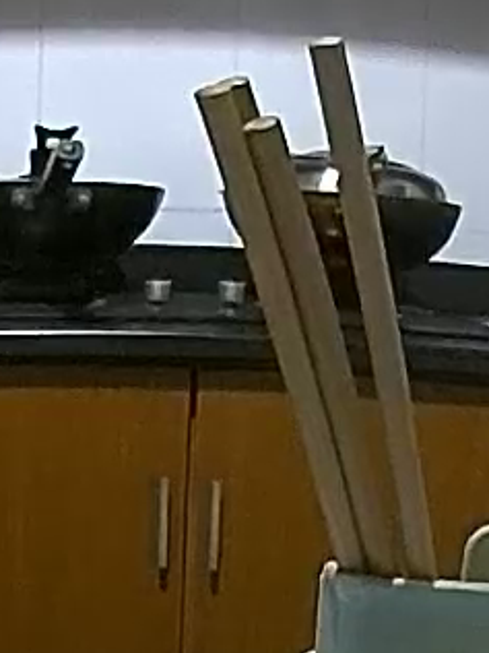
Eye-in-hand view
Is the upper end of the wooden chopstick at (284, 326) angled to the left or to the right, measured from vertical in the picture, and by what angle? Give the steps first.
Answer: Ends: upper (209, 83); lower (353, 573)
Result: 16° to the left.
